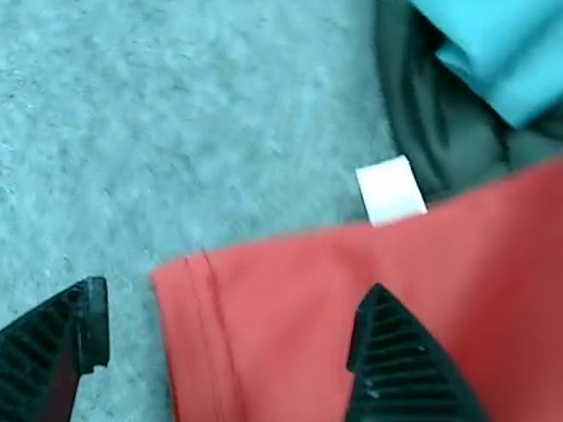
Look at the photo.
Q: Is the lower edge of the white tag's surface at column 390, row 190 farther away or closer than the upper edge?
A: closer
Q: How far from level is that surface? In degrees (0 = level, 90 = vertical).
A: 8 deg
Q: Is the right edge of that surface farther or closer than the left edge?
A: farther
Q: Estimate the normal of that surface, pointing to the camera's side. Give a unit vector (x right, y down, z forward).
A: (0.08, -0.14, -0.99)
